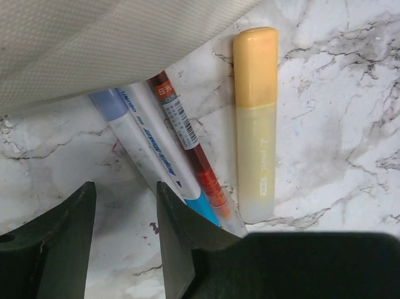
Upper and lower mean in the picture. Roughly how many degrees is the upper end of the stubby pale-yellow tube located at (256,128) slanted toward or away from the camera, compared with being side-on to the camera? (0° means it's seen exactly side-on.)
21° toward.
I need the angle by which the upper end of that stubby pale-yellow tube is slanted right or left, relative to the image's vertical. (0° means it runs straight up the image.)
0°.
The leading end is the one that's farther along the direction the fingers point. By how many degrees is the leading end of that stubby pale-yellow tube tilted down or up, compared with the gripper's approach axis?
62° up.
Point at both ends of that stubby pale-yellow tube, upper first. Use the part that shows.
(255,28) and (256,223)
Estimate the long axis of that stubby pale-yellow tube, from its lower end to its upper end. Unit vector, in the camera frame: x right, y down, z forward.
[-0.08, -0.92, -0.38]
